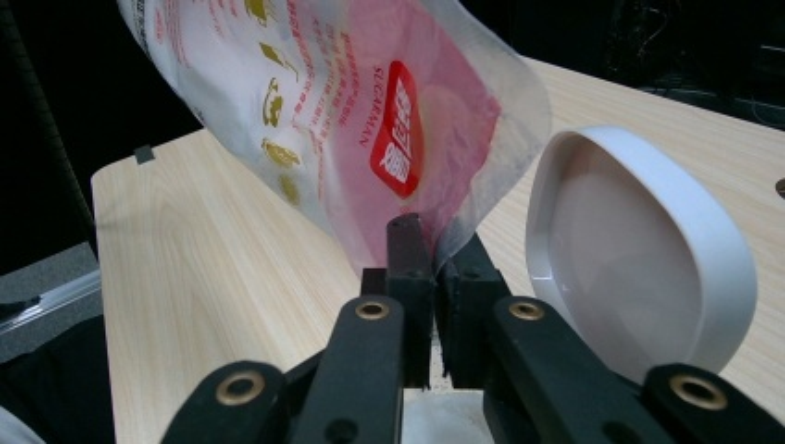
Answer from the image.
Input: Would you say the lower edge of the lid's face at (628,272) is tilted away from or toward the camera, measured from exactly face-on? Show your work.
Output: Normal (right, down, forward): x=-0.99, y=0.10, z=-0.04
Result: away
